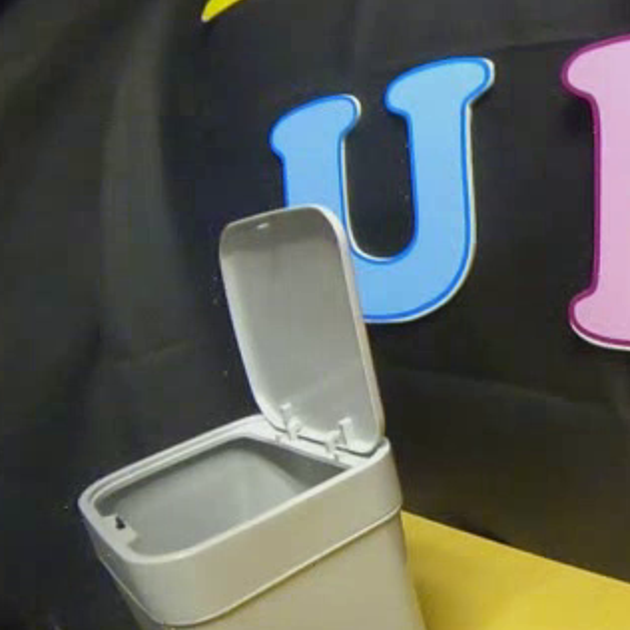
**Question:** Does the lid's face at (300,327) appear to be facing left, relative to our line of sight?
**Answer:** yes

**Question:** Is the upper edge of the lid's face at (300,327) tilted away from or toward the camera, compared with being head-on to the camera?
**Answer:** toward

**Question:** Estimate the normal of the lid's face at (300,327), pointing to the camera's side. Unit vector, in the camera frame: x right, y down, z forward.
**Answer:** [-0.81, 0.28, -0.52]

